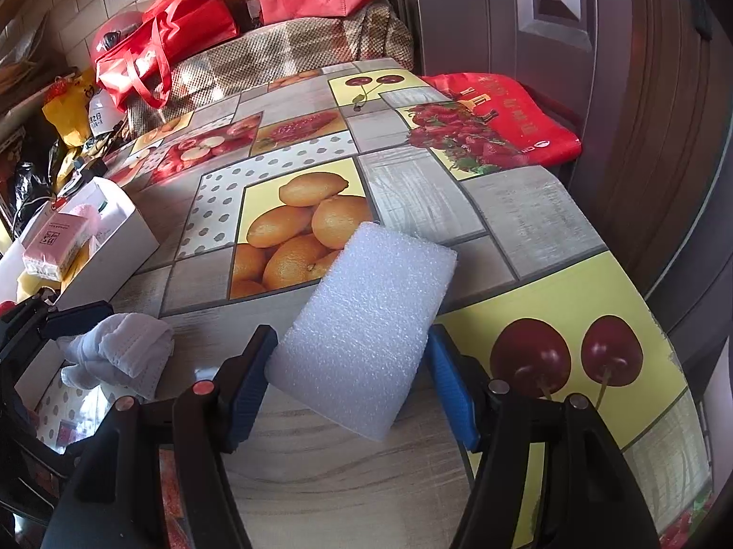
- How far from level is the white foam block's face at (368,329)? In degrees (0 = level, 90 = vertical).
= 4°.
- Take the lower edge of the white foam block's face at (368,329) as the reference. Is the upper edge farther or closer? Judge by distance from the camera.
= Farther.
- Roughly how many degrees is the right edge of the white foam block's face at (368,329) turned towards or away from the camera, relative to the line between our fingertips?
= 8° towards the camera.
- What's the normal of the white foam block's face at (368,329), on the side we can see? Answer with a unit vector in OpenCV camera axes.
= (-0.09, -0.57, -0.82)
